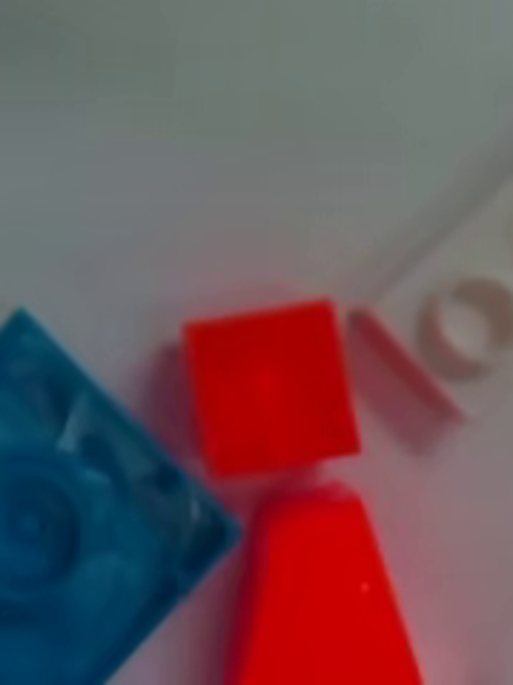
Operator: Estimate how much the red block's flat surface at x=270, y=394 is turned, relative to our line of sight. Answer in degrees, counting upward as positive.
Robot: -7
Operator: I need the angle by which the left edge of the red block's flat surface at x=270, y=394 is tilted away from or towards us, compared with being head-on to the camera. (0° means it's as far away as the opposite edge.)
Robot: Towards us by 4 degrees.
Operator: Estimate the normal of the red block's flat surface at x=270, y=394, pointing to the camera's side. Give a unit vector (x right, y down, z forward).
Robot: [0.06, 0.10, -0.99]
